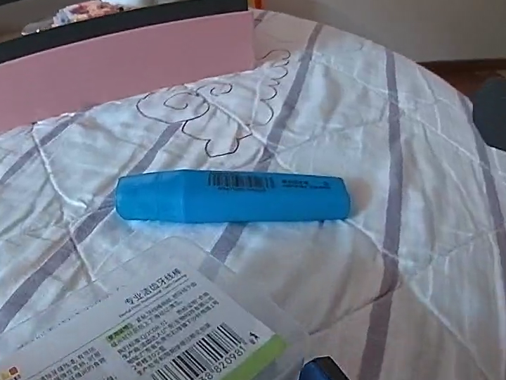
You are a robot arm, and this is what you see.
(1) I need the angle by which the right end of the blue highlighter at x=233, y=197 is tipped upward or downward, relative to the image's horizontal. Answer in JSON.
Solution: {"direction": "down", "degrees": 1}
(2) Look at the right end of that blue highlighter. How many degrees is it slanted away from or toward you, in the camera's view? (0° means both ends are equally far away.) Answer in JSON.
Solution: {"direction": "away", "degrees": 5}
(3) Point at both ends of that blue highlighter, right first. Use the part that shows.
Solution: x=350, y=201 and x=115, y=196
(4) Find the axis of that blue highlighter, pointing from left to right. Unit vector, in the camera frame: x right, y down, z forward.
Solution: (0.99, 0.02, 0.13)
